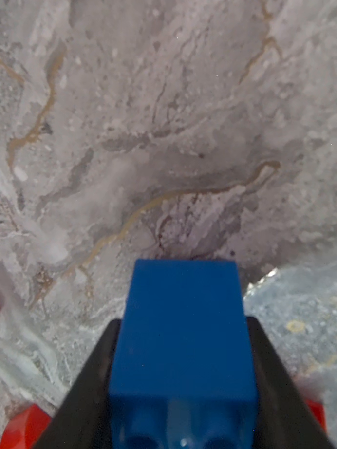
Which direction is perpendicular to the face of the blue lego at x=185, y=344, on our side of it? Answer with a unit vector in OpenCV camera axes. [-0.02, -0.80, -0.60]
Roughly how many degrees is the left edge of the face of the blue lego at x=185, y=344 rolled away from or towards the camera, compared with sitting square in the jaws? 0°
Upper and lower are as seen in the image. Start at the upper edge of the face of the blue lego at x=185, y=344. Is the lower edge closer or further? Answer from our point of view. closer
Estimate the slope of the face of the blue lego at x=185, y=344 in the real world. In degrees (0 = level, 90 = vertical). 89°
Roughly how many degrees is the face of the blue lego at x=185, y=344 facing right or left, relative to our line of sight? 0°
